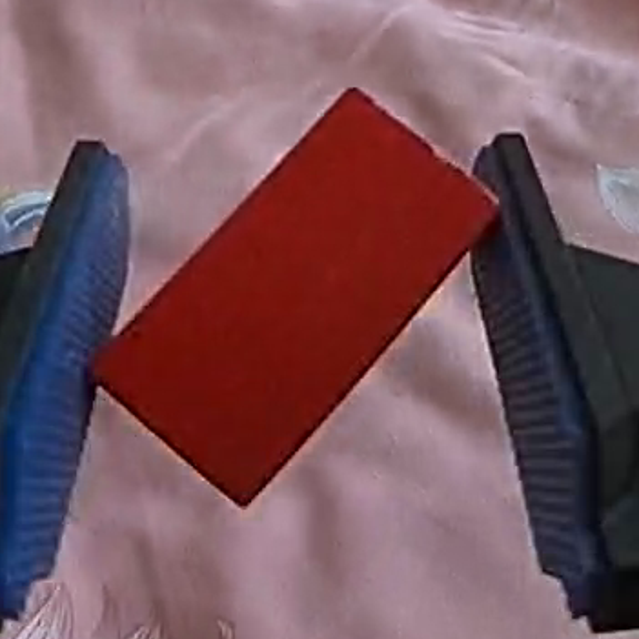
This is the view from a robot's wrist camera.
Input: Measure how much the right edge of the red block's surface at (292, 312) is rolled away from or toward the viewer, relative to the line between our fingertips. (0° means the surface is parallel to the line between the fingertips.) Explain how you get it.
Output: Normal (right, down, forward): x=0.06, y=-0.12, z=-0.99
Line between the fingertips: x=1.00, y=0.00, z=0.02
Result: 2 degrees away from the viewer
